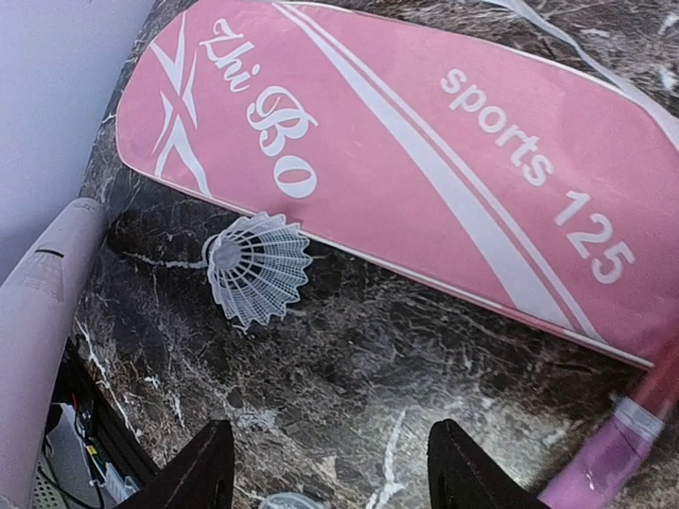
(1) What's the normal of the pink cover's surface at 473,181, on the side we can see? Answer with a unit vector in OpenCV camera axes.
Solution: (-0.54, -0.08, -0.84)
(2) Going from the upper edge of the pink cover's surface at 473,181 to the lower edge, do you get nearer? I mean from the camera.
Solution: yes
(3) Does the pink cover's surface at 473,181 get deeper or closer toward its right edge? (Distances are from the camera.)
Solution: closer
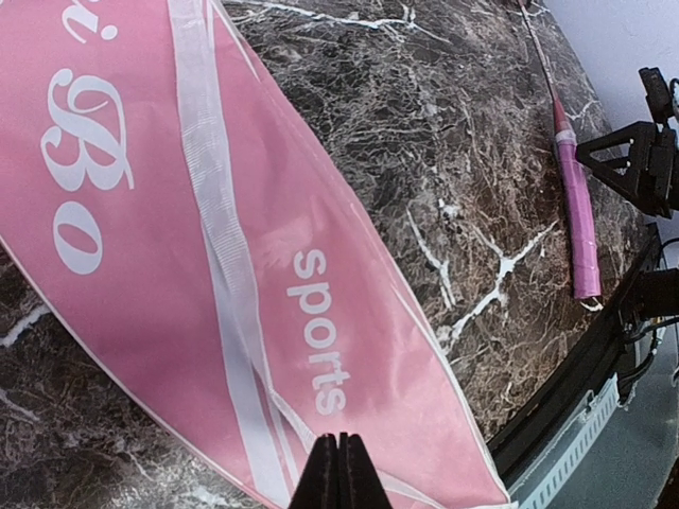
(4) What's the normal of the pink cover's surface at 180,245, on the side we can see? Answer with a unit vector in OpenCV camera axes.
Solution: (0.39, -0.14, -0.91)
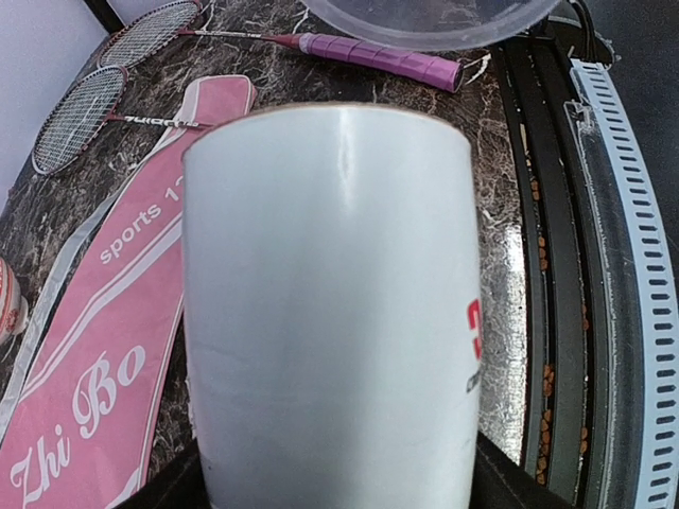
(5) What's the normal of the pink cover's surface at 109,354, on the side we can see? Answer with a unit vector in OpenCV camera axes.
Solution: (-0.19, -0.36, -0.91)
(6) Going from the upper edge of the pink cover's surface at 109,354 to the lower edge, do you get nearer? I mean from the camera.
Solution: yes
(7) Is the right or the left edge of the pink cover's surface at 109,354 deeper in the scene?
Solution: left
